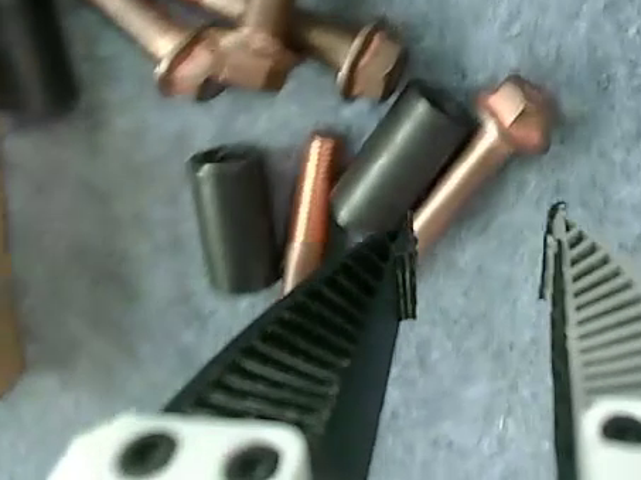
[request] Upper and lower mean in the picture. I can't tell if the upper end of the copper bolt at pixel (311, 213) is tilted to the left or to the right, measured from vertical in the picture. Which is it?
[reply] Right
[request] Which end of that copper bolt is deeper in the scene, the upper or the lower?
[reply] Lower
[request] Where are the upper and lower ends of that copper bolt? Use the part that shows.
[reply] (325, 133) and (296, 295)
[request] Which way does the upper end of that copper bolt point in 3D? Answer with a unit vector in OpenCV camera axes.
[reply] (0.15, -0.90, -0.41)
